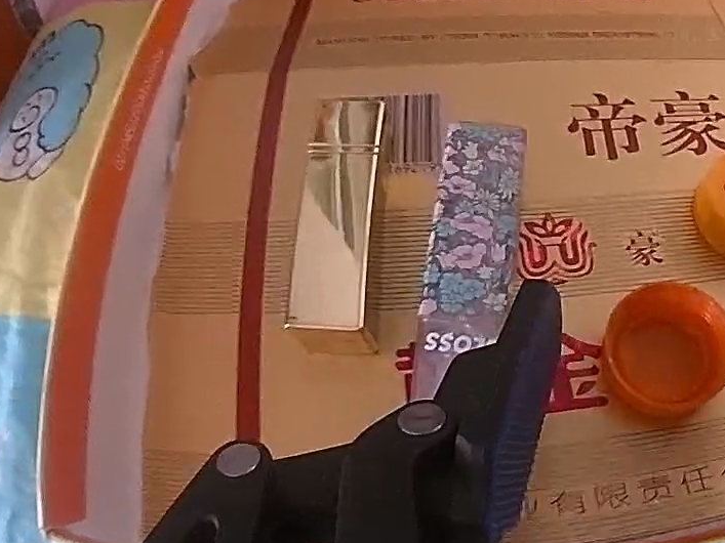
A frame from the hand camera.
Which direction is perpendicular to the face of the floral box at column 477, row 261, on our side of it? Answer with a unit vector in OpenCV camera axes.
[-0.19, -0.42, -0.88]
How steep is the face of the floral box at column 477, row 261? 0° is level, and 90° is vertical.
2°
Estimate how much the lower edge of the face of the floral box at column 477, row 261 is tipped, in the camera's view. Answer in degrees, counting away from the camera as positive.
-26
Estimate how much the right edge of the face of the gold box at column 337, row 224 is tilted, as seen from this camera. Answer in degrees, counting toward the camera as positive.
12
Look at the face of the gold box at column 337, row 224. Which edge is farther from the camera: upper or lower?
Upper
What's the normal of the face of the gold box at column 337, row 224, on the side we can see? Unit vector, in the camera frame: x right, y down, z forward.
[-0.17, -0.40, -0.90]
